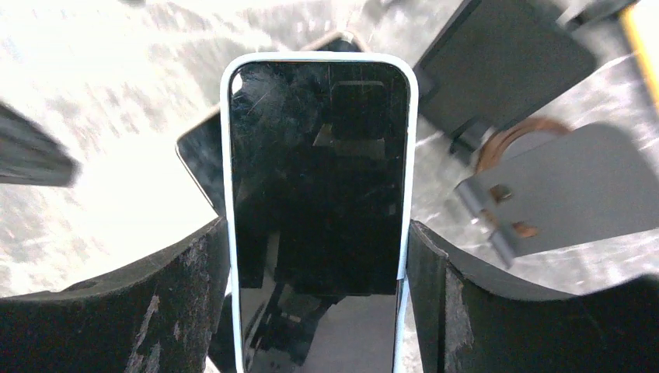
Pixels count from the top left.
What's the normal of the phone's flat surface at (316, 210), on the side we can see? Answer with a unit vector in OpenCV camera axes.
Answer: (-0.04, 0.20, -0.98)
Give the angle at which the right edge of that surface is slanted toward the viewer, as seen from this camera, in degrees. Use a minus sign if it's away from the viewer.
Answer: 5
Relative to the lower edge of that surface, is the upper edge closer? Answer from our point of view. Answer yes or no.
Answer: Yes
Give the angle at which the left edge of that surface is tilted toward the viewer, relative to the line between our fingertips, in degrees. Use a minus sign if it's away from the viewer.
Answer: -1
